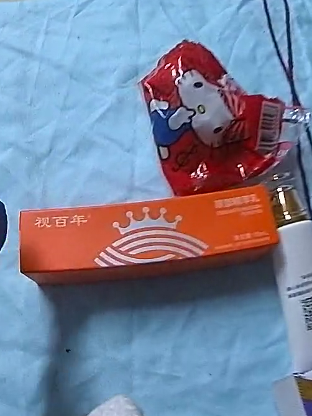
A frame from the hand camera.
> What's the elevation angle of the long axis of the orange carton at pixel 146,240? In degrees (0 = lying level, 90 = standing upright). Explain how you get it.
Ends: left 18,253; right 273,216
Axis, right to left (right, down, forward): (-0.99, 0.15, -0.07)
Up: (0.02, -0.36, -0.93)
Result: 1°
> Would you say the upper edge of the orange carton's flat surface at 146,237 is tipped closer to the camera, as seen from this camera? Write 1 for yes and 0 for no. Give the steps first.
Normal (right, down, forward): (0.02, -0.34, -0.94)
Result: 0
